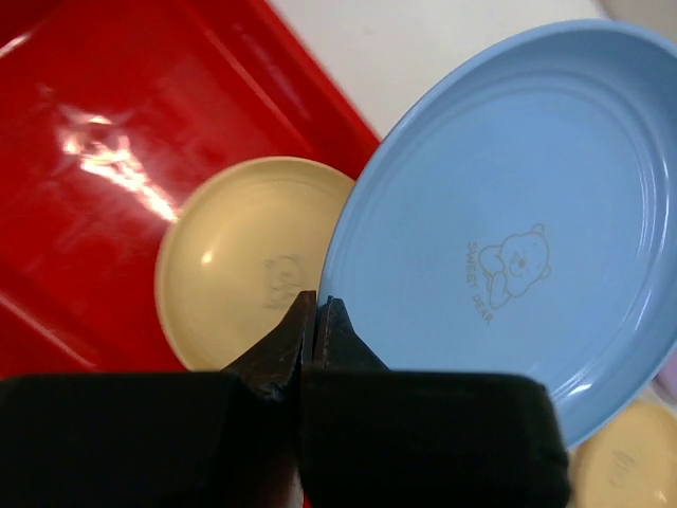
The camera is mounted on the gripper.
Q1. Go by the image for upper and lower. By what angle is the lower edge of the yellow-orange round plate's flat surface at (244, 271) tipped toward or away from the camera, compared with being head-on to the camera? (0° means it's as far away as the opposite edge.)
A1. away from the camera by 3°

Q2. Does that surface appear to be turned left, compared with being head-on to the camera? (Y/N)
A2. N

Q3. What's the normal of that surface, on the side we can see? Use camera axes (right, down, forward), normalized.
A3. [0.42, 0.01, -0.91]

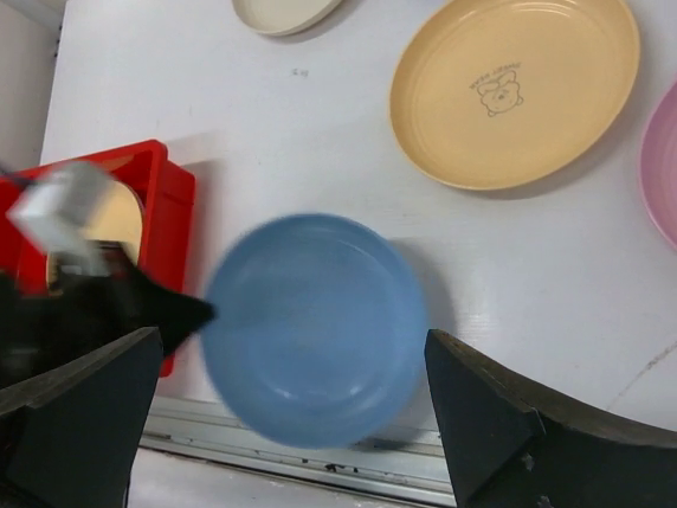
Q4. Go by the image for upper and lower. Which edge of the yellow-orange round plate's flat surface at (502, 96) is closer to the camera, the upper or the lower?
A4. the lower edge

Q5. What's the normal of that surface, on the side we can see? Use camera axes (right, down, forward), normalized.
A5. [-0.46, -0.24, -0.85]

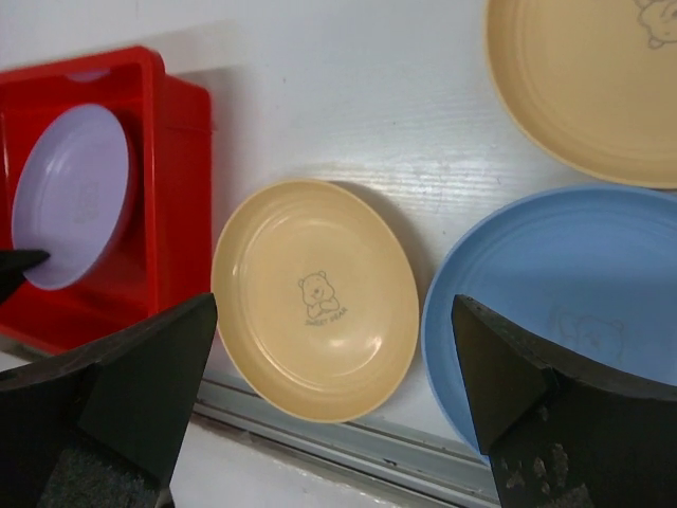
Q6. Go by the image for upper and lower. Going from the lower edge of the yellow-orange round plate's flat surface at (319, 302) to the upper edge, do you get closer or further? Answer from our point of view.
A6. closer

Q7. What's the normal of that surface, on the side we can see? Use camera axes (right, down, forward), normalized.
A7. [-0.50, 0.10, -0.86]

